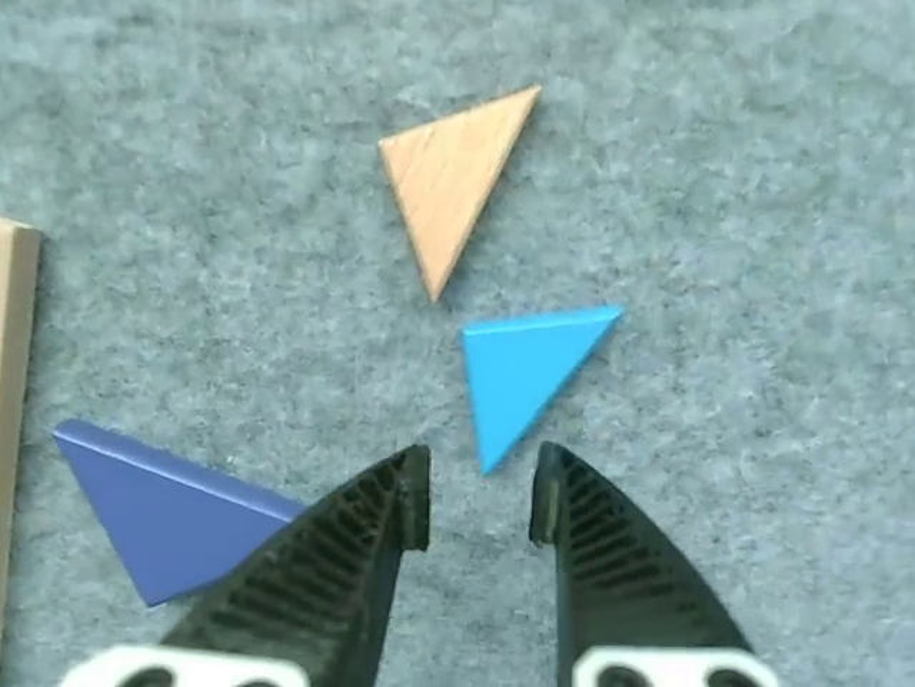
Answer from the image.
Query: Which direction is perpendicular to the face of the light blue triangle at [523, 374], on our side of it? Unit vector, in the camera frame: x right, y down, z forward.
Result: x=-0.07, y=0.21, z=-0.97
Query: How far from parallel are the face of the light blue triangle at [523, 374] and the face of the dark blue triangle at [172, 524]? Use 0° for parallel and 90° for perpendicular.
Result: 2°
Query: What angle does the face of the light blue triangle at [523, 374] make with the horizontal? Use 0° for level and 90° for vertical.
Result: 2°
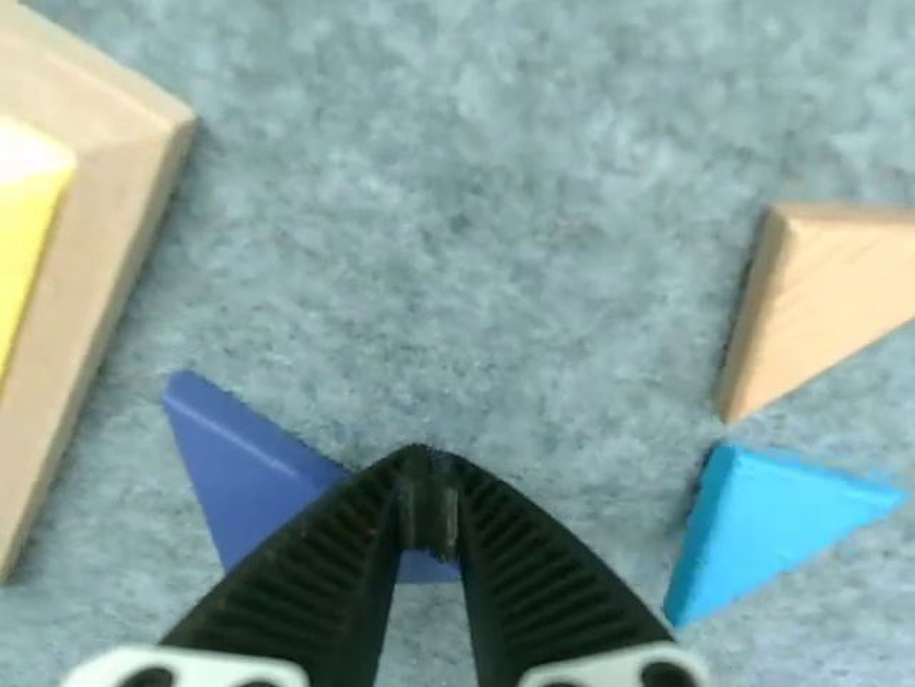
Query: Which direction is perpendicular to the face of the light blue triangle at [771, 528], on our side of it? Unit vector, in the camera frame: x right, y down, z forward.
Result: x=-0.05, y=0.34, z=-0.94
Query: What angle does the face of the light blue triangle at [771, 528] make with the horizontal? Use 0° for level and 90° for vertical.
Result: 13°
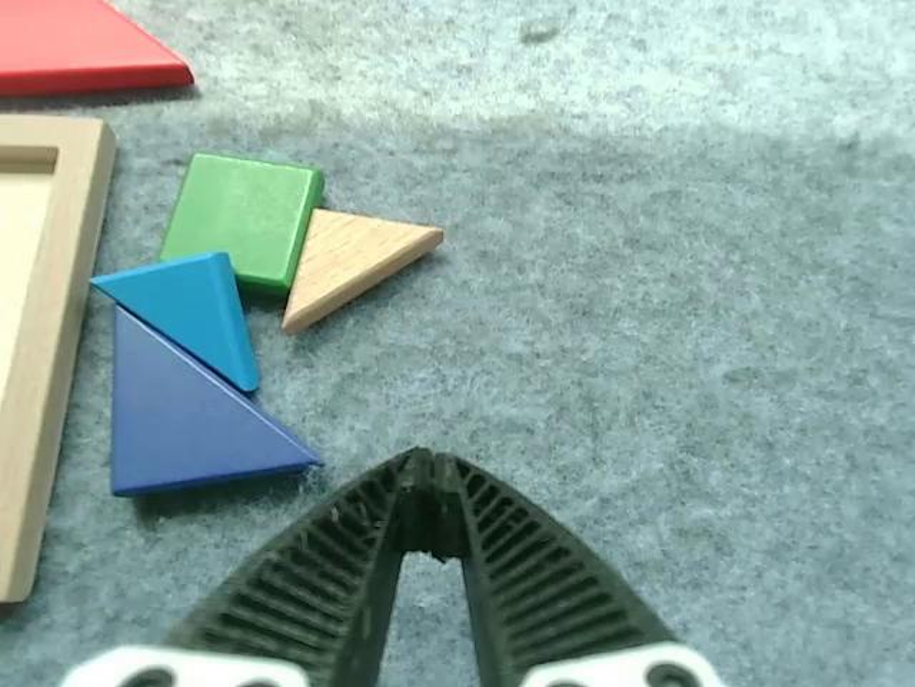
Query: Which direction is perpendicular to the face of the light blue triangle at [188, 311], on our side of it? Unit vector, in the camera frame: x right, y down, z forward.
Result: x=-0.07, y=-0.06, z=-1.00
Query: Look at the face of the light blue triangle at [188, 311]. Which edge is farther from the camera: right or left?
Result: Left
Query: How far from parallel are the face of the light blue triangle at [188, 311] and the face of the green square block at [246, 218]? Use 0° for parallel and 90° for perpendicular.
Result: 15°
